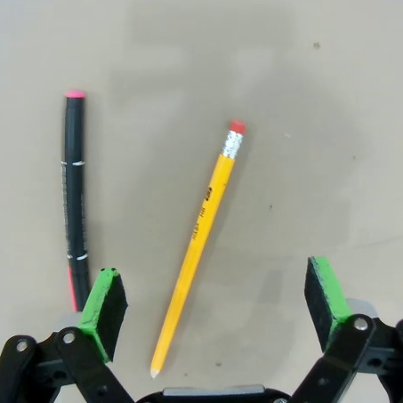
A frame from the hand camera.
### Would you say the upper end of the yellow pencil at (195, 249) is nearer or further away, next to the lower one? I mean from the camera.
nearer

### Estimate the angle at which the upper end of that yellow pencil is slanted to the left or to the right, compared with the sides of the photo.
right by 19°

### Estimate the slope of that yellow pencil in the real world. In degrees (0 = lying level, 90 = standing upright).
0°

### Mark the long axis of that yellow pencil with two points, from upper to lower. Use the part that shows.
(239, 121) and (152, 377)

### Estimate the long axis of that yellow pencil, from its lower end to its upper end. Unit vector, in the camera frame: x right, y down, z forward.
x=0.29, y=-0.90, z=-0.34

